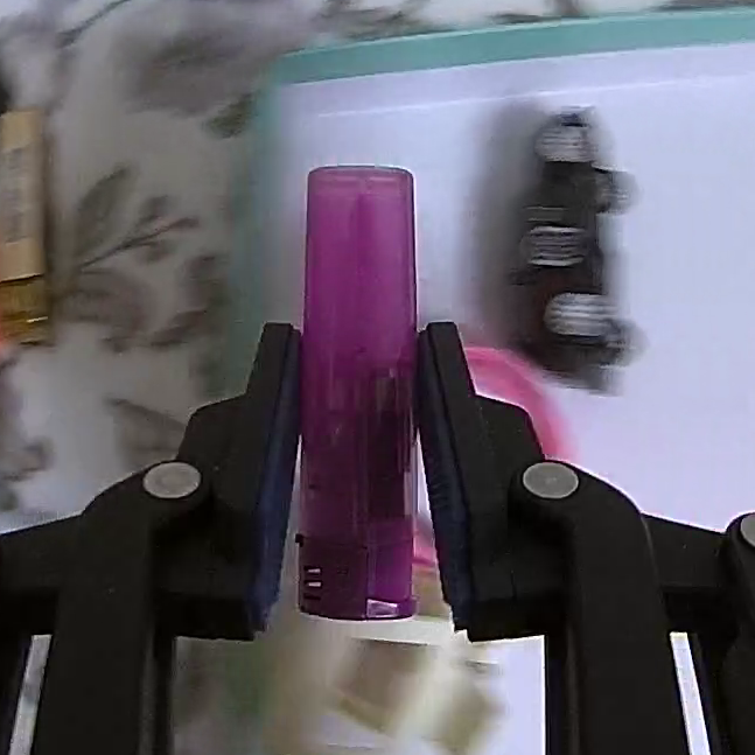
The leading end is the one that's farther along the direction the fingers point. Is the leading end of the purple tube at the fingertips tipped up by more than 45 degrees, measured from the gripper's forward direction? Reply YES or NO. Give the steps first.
Ends: upper (360, 167); lower (358, 619)
Axis, lower to upper (right, down, forward): x=0.00, y=-1.00, z=0.07
Fingers: x=-0.04, y=-0.54, z=0.84
Result: YES
